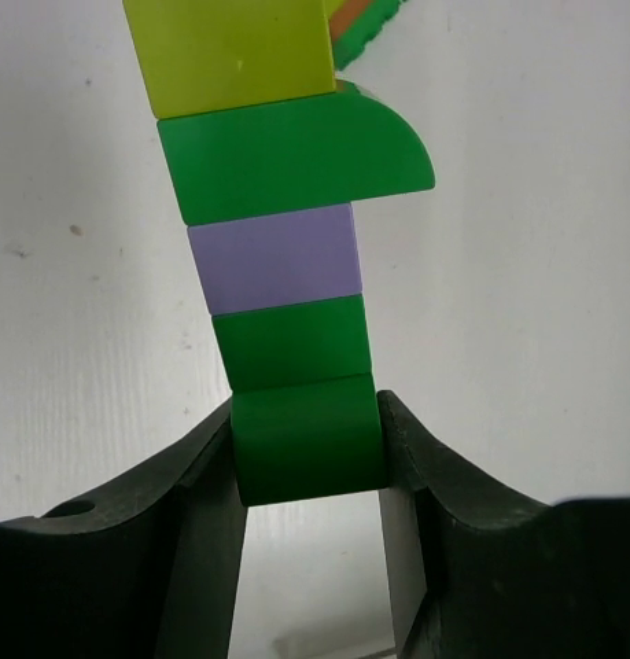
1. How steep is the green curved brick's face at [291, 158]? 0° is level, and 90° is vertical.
27°.
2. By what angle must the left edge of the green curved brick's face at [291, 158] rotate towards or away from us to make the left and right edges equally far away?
Turn it towards us by 2°.
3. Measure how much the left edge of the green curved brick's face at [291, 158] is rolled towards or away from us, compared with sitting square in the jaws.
Towards by 2°.
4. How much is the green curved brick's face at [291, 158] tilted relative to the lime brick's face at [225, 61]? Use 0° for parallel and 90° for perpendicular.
6°.
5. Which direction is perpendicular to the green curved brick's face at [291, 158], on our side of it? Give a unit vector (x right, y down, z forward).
x=0.00, y=0.39, z=-0.92
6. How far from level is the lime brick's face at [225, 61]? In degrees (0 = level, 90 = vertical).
31°.
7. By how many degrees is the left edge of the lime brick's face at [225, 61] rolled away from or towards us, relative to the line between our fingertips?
Towards by 2°.
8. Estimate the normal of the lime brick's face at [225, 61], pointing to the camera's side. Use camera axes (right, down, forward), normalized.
x=0.01, y=0.49, z=-0.87
